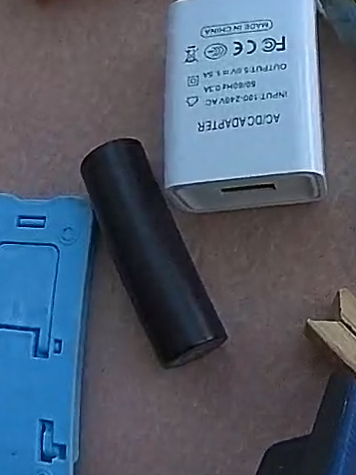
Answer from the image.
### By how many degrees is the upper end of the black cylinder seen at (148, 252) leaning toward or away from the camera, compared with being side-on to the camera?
Away by 16 deg

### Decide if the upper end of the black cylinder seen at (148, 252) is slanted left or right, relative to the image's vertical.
Left

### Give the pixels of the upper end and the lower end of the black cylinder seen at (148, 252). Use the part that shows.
(106, 142) and (196, 359)

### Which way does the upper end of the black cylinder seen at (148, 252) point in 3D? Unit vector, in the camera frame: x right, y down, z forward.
(-0.39, -0.88, 0.27)

